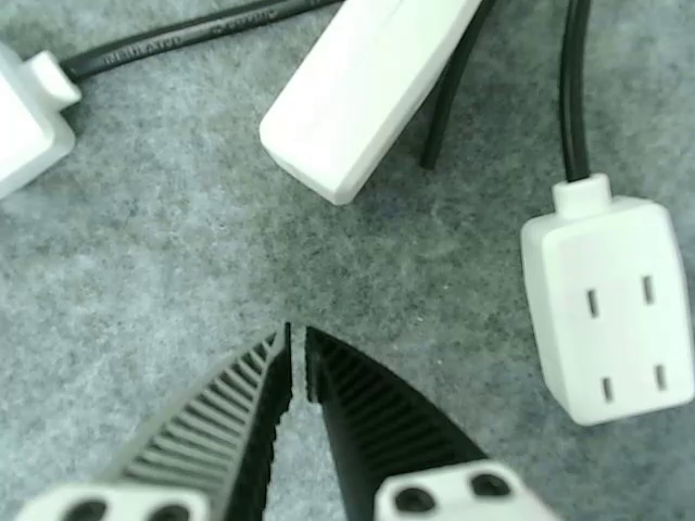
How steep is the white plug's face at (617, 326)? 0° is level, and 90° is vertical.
4 degrees

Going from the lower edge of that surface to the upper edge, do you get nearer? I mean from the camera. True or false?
true

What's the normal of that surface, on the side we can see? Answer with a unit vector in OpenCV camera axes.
(-0.08, 0.21, -0.97)

